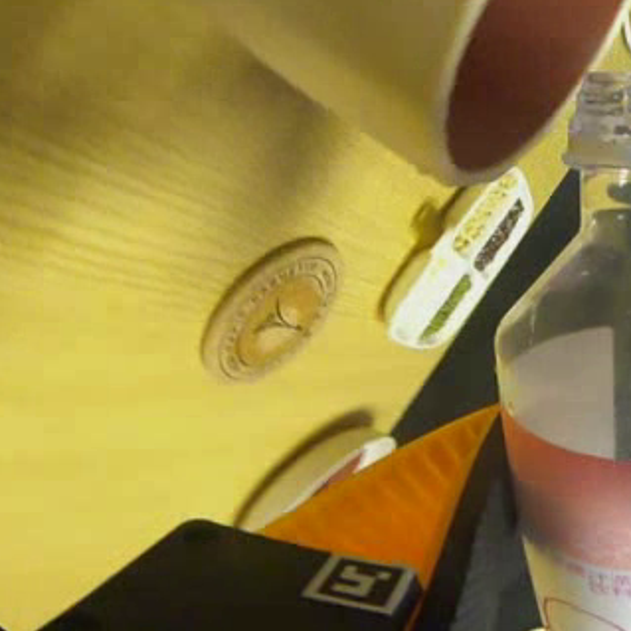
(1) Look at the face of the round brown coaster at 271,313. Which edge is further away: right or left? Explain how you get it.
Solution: Normal (right, down, forward): [0.74, 0.51, -0.44]
Result: right
